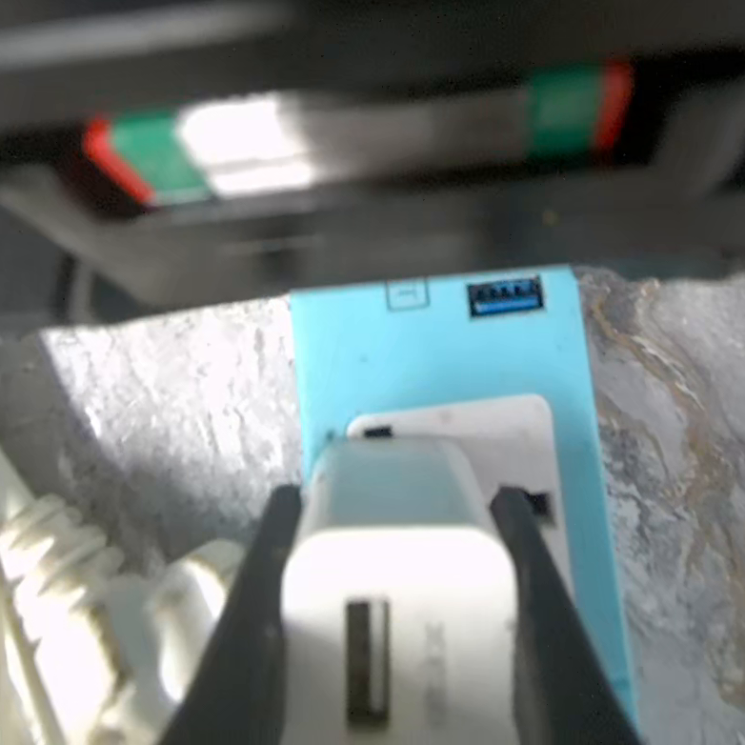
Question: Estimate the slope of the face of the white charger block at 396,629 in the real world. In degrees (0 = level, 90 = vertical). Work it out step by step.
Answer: Normal (right, down, forward): (-0.02, 0.19, -0.98)
Up: (0.09, 0.15, -0.98)
Result: 7 degrees.

